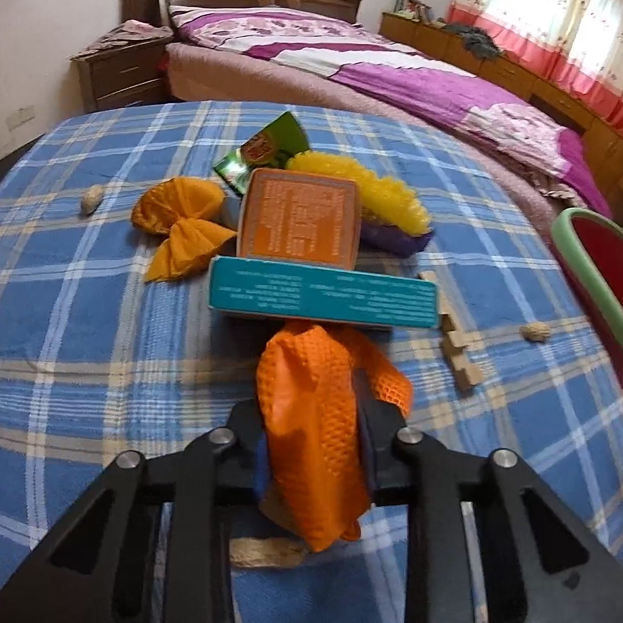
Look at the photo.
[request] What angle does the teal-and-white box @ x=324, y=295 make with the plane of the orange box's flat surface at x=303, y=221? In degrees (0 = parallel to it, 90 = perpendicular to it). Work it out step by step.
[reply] Ends: right x=440, y=310; left x=208, y=280
Axis, left to right (right, down, forward): [0.99, 0.12, 0.08]
Other normal: [0.09, -0.06, -0.99]
Result: 0 degrees.
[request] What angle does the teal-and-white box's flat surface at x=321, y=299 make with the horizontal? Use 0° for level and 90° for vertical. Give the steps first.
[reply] Normal (right, down, forward): [0.10, -0.11, -0.99]
Up: [0.16, -0.56, -0.81]
Result: 28 degrees.
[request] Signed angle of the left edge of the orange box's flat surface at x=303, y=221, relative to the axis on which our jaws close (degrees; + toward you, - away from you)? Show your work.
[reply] Normal (right, down, forward): [0.09, -0.06, -0.99]
Line between the fingertips: [1.00, 0.01, -0.01]
Result: 6
